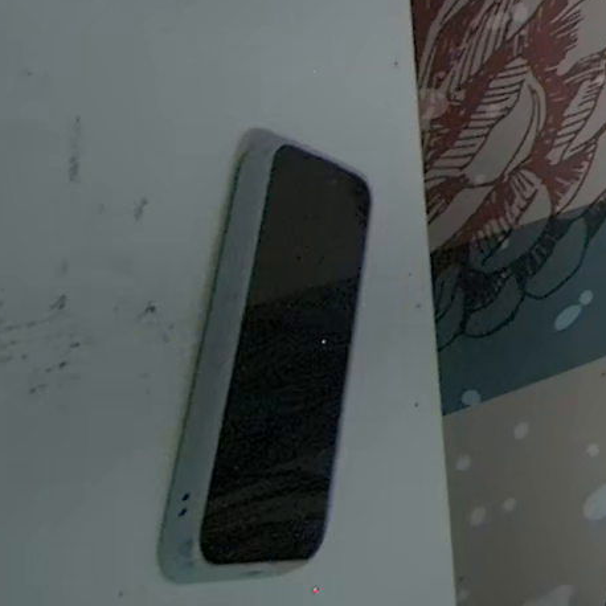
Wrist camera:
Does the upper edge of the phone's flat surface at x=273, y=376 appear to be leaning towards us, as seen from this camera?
No.

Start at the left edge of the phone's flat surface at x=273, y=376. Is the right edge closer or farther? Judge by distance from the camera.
Farther.

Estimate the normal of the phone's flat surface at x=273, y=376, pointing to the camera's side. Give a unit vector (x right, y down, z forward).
x=0.86, y=-0.17, z=-0.48

